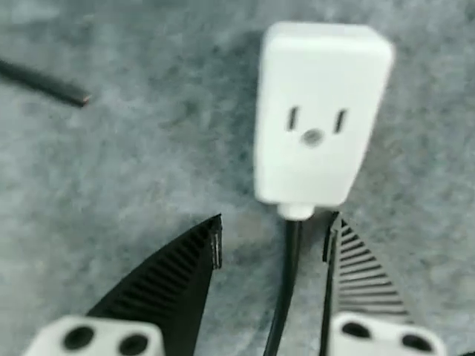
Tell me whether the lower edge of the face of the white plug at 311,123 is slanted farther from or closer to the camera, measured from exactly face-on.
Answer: farther
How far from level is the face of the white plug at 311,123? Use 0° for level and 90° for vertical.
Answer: 12°
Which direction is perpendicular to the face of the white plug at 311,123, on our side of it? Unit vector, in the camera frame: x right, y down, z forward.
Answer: (-0.13, 0.56, -0.82)
